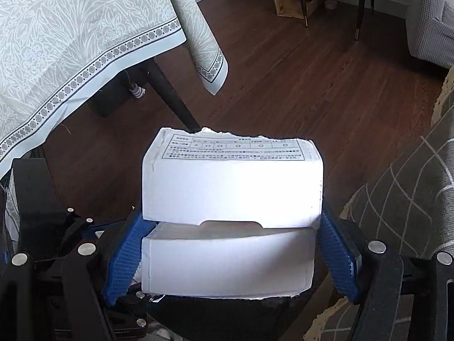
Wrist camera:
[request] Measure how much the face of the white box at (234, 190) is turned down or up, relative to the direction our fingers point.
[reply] Up by 23 deg.
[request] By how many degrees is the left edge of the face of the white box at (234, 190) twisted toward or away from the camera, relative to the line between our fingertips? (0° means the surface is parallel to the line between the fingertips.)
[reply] Away by 1 deg.
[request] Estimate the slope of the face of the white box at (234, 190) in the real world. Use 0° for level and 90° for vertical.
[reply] 35 deg.
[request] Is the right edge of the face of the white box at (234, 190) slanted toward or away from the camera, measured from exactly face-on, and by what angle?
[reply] 0 deg.
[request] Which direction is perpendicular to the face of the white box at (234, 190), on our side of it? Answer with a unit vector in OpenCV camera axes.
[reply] [-0.04, 0.01, -1.00]
